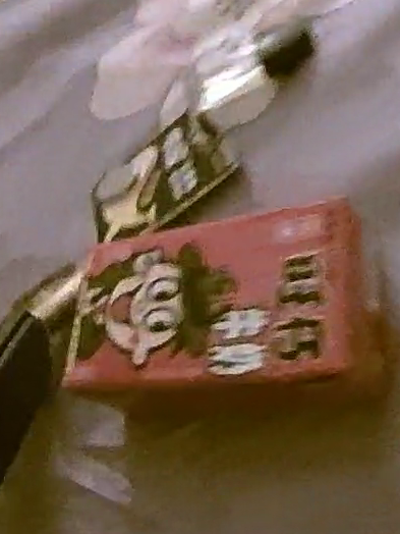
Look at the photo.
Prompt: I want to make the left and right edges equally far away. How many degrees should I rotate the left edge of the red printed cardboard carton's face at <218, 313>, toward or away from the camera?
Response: Turn it toward the camera by 29°.

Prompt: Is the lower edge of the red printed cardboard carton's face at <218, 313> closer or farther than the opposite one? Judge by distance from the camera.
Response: Closer.

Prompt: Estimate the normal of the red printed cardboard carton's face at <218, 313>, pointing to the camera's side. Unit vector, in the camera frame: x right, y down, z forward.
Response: x=-0.48, y=-0.40, z=-0.78

